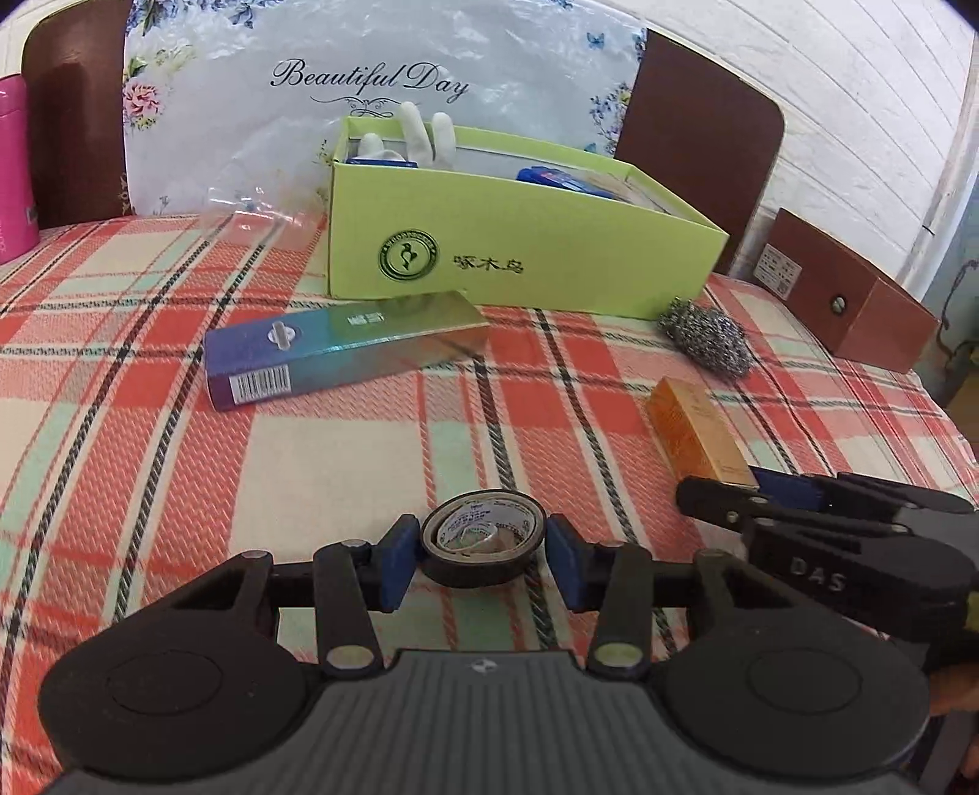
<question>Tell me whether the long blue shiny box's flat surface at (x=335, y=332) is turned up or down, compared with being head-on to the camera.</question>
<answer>Up</answer>
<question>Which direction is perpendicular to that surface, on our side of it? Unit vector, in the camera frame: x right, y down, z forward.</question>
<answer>(0.21, -0.73, -0.65)</answer>
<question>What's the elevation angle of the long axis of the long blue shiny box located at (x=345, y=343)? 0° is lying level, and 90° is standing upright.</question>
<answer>0 deg</answer>
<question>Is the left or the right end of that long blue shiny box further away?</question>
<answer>The right end</answer>
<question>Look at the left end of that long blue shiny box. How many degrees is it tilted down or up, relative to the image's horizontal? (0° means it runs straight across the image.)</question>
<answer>11 deg down</answer>
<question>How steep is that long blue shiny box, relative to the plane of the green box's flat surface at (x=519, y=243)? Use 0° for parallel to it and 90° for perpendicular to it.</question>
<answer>18 deg</answer>
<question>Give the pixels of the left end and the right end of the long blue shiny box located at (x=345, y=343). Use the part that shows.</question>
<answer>(x=205, y=374) and (x=487, y=319)</answer>
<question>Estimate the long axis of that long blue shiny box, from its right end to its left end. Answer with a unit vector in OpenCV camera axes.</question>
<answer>(-0.83, 0.21, -0.51)</answer>
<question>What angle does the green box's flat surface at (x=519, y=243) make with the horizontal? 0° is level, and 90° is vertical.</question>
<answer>88 deg</answer>
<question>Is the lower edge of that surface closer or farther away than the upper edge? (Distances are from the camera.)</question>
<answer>Farther away</answer>
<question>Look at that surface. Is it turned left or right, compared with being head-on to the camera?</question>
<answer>Right</answer>
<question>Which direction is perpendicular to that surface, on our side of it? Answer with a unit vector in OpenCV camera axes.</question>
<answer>(0.23, 0.72, -0.66)</answer>
